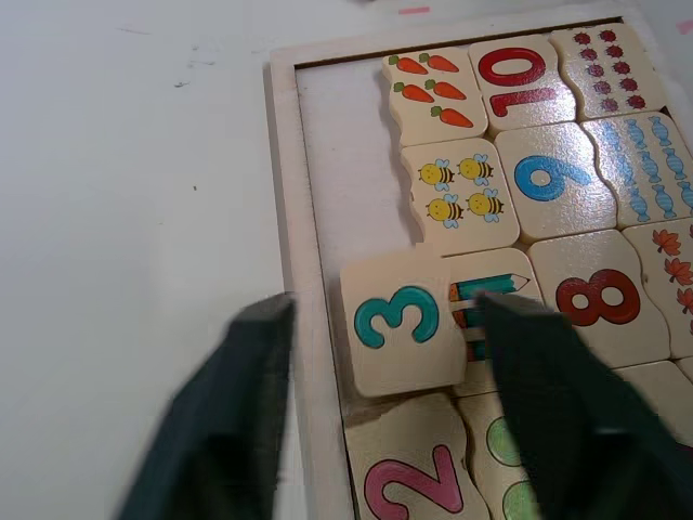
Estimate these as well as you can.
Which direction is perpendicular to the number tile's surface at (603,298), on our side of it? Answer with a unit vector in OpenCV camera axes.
[-0.05, -0.35, -0.94]
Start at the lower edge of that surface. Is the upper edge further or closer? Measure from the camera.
Further.
